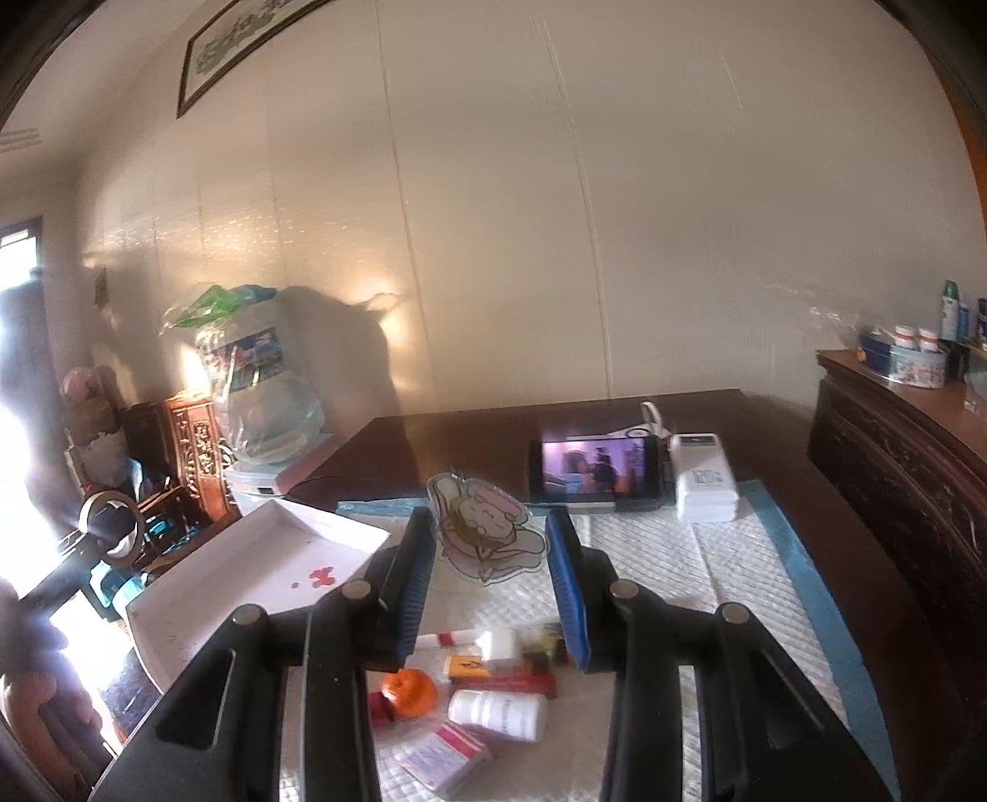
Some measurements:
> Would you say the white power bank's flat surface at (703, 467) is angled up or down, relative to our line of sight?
up
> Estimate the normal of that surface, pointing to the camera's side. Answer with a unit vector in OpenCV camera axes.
[-0.18, -0.94, -0.30]
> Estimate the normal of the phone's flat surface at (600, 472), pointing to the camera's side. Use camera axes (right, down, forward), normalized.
[-0.35, -0.24, -0.91]
